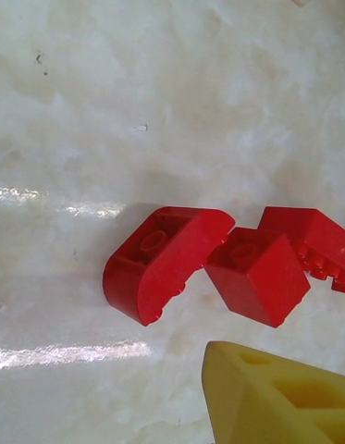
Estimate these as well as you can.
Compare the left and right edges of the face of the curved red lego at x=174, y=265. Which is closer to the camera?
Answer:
the left edge
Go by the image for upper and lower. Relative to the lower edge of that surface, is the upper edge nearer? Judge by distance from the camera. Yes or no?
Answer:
yes
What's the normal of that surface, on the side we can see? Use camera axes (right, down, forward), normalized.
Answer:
x=0.59, y=0.09, z=-0.80
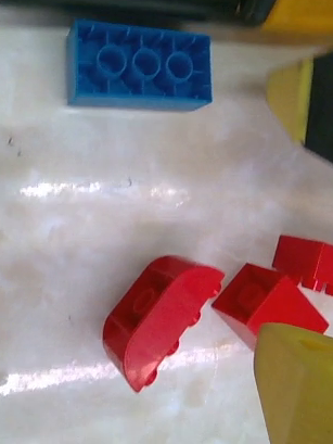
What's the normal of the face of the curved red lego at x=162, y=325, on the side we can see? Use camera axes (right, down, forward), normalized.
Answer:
x=0.41, y=0.08, z=-0.91
